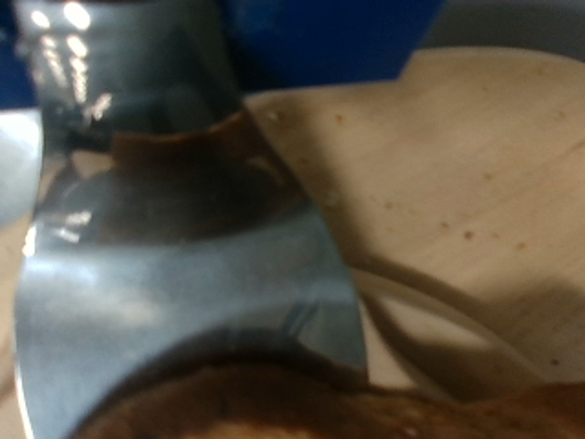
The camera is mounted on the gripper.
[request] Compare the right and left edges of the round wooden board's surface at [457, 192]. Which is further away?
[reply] Right
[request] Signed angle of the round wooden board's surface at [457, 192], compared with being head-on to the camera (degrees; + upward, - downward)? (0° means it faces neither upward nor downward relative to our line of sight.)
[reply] -12
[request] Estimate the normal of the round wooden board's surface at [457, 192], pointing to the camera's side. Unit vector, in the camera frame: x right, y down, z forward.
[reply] x=0.16, y=0.23, z=-0.96
